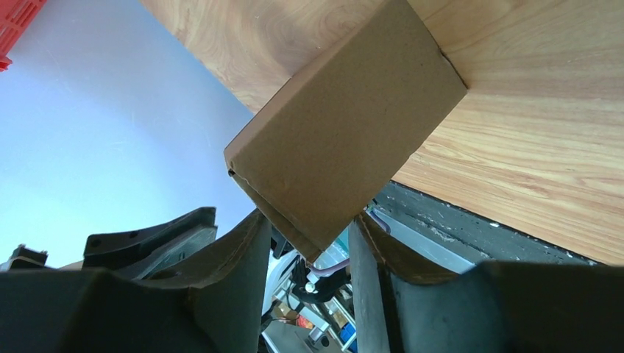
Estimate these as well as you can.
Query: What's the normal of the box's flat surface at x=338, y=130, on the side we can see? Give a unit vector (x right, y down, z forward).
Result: x=0.23, y=0.18, z=-0.96
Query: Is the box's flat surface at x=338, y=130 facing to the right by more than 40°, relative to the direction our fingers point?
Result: No.
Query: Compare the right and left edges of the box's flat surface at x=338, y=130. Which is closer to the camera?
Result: Left.
